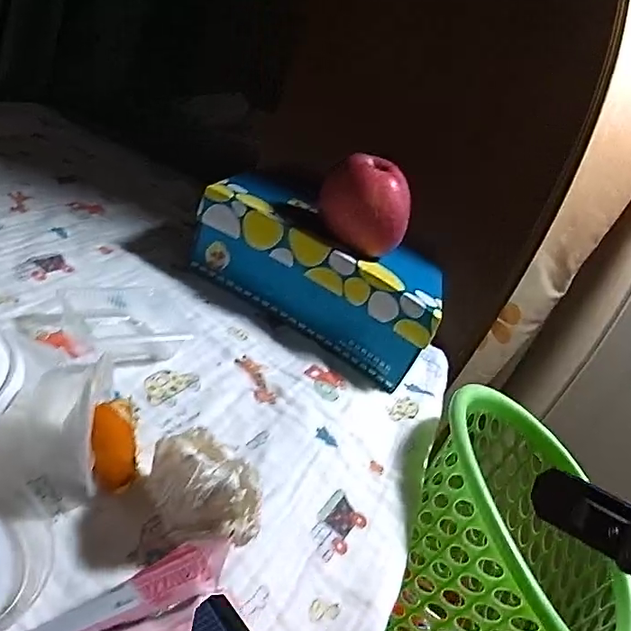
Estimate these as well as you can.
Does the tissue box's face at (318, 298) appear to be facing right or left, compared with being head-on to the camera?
Left.
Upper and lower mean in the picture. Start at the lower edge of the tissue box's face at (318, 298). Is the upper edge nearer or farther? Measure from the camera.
Nearer.
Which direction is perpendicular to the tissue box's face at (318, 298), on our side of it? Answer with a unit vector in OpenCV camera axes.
(-0.28, 0.43, -0.86)
